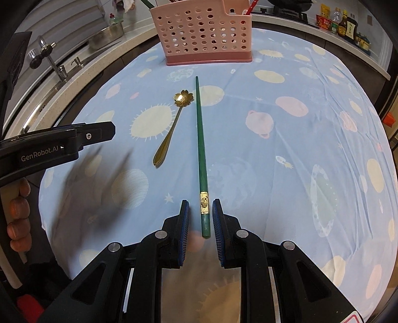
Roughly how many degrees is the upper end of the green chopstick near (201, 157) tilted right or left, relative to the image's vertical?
3 deg left
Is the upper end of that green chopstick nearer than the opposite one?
no
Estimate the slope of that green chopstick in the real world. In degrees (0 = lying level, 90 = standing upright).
1 deg
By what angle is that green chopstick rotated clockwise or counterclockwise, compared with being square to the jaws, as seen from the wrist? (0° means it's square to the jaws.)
4 deg counterclockwise
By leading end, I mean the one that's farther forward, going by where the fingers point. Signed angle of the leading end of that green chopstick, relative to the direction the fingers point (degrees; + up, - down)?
46
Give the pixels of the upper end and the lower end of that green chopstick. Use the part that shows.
(196, 76) and (206, 238)
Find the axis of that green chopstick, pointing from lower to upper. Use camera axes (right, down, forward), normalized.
(-0.04, -0.86, 0.51)
